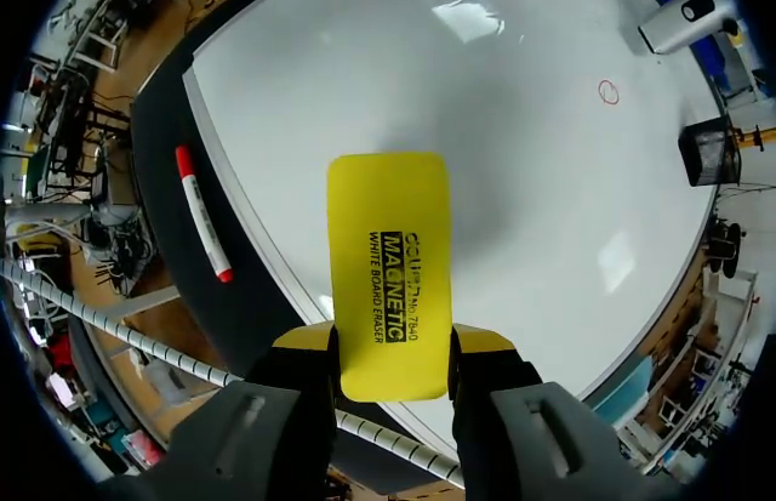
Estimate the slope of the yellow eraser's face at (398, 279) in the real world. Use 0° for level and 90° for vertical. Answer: 6 deg
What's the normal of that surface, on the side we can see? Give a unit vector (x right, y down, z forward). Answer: x=-0.01, y=0.06, z=-1.00
